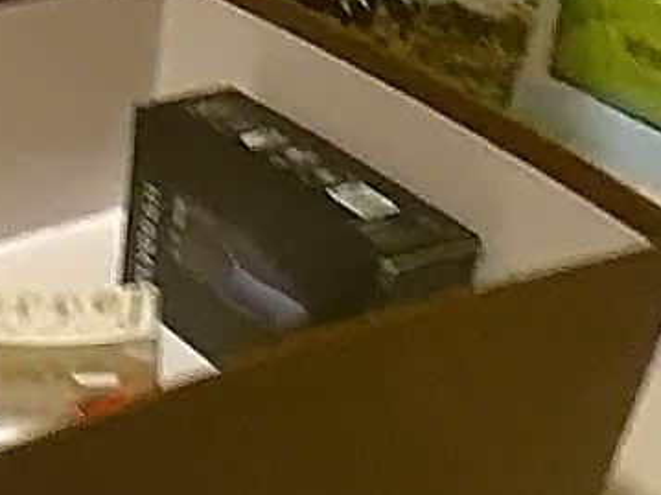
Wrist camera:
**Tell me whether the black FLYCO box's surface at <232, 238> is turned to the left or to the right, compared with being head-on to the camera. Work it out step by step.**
Normal (right, down, forward): [-0.73, 0.17, -0.66]
Result: to the left

